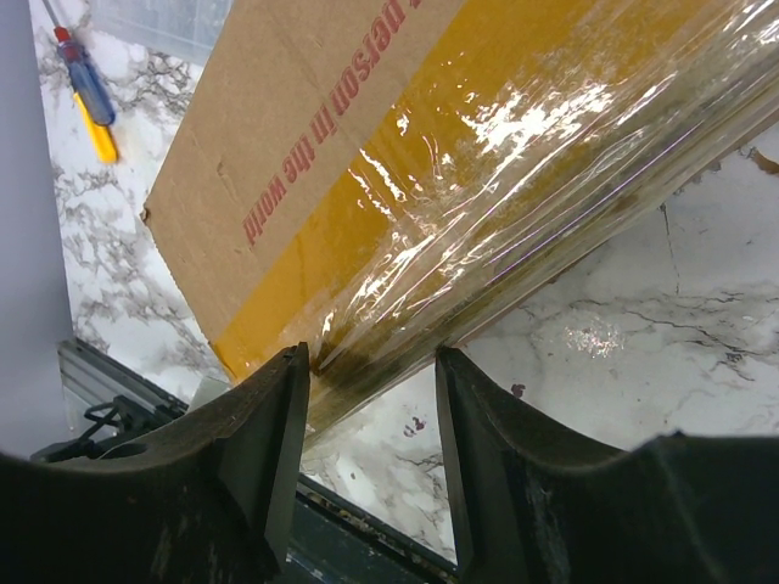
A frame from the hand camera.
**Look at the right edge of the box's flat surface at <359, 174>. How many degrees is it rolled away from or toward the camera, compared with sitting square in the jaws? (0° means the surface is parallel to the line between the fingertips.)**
Toward the camera by 37 degrees.

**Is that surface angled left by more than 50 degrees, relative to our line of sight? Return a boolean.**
False

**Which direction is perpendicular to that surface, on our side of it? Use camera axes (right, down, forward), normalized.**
x=-0.61, y=0.17, z=-0.77

